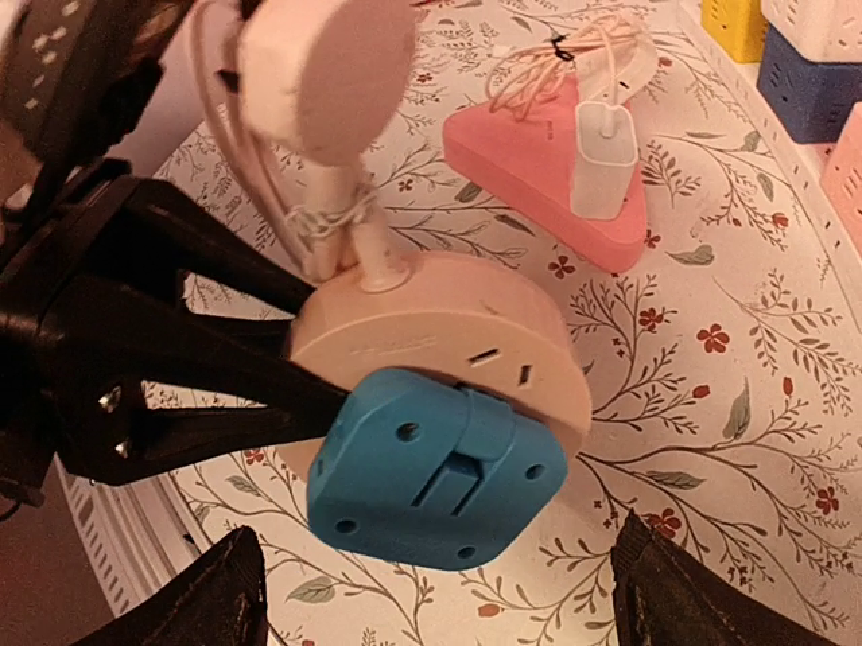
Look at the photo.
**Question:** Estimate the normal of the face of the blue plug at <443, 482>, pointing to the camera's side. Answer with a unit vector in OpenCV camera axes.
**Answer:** x=0.16, y=0.38, z=-0.91

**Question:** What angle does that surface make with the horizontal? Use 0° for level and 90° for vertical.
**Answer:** 54 degrees

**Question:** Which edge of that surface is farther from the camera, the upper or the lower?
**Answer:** Lower

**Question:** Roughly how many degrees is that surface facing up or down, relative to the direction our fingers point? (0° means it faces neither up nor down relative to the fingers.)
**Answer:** Up by 2 degrees

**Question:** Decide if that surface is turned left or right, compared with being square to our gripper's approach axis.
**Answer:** Right

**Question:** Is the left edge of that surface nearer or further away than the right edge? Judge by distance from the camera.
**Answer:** Nearer

